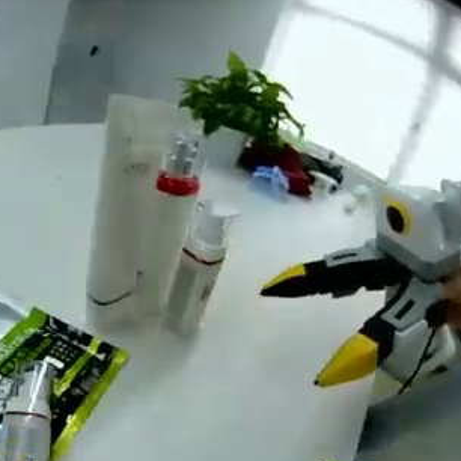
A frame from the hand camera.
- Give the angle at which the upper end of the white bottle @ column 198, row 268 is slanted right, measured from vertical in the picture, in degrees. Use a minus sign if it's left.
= 16
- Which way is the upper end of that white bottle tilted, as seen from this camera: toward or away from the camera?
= Toward
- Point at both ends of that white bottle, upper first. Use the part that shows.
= column 216, row 203 and column 178, row 333
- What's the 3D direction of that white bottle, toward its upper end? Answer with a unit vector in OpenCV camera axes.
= x=0.29, y=-0.91, z=-0.30
